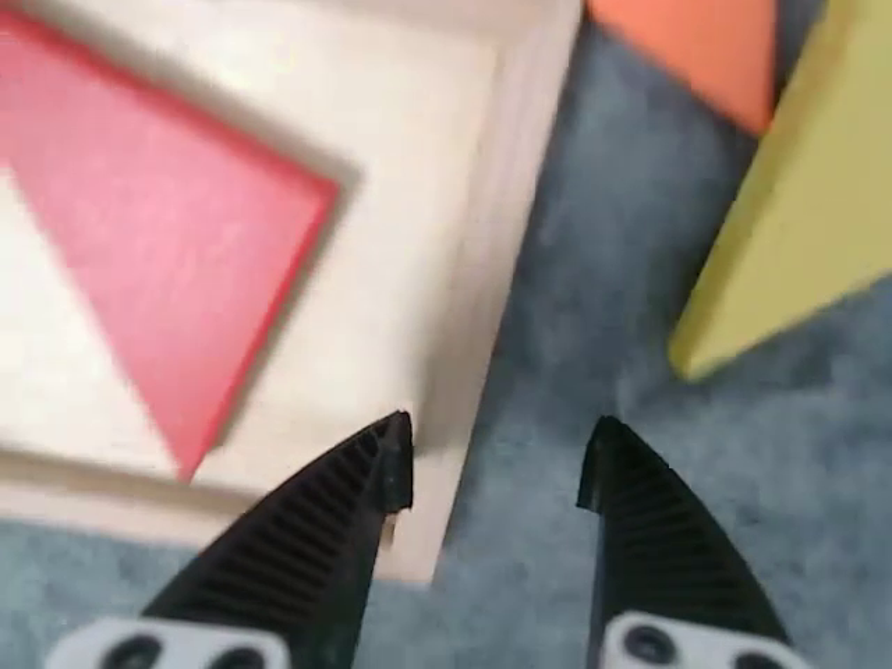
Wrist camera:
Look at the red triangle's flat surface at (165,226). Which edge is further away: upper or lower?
The lower edge.
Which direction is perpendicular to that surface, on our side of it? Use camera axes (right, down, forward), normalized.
[-0.06, 0.43, -0.90]
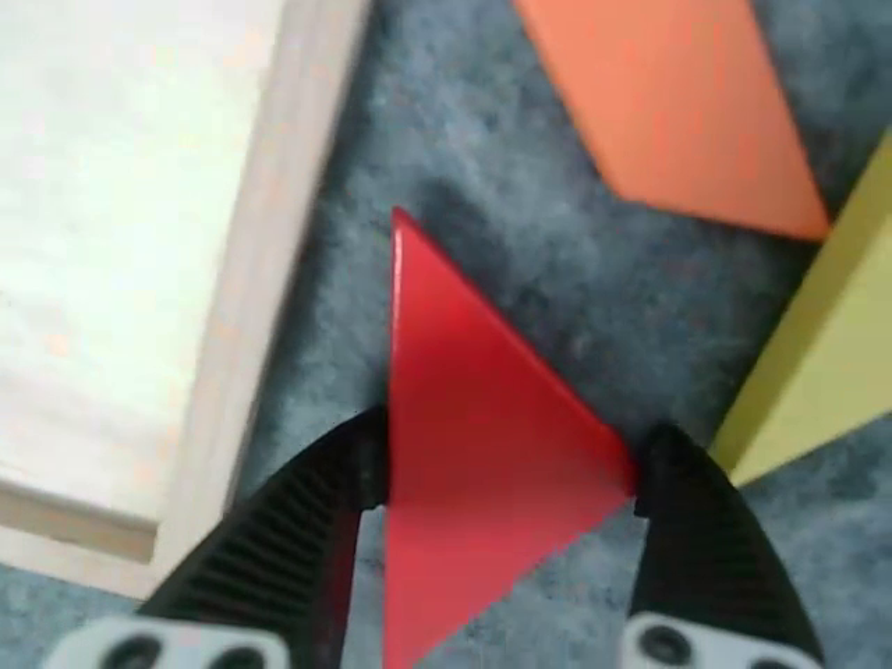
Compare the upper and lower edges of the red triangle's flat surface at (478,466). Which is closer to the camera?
The upper edge.
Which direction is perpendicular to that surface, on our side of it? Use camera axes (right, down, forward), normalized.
[0.06, 0.45, -0.89]
